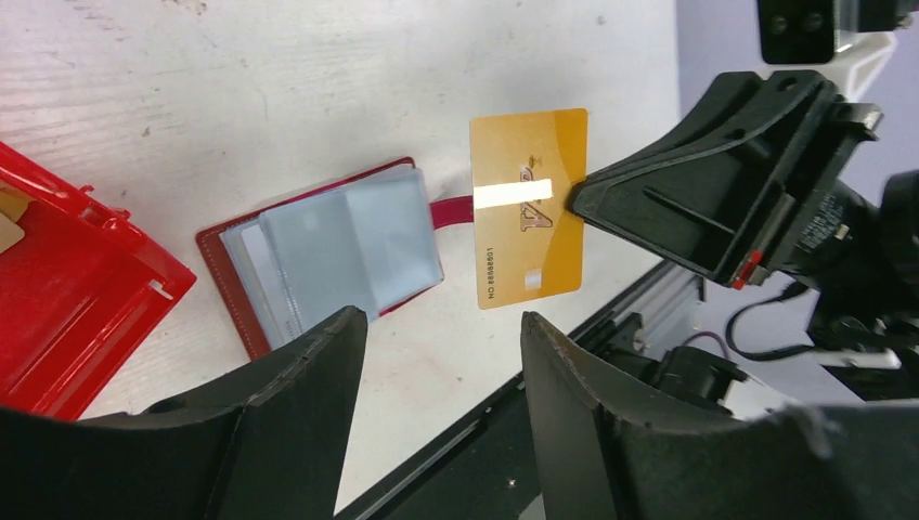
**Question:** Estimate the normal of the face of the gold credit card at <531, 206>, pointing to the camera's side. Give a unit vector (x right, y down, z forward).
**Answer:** x=0.31, y=0.32, z=-0.90

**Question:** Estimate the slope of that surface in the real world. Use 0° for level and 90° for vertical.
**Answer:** 26 degrees

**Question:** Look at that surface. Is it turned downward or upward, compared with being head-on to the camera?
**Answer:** down

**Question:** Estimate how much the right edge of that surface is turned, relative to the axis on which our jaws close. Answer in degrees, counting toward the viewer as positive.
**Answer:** -18

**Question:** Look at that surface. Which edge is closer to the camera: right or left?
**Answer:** left

